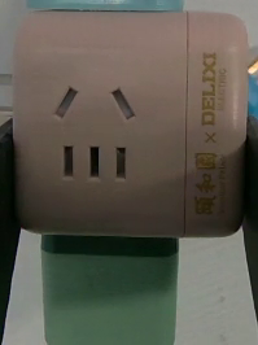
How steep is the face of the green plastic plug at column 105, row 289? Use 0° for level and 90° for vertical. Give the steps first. Normal (right, down, forward): x=-0.04, y=0.40, z=-0.92
Up: x=0.19, y=0.33, z=-0.92
Result: 14 deg
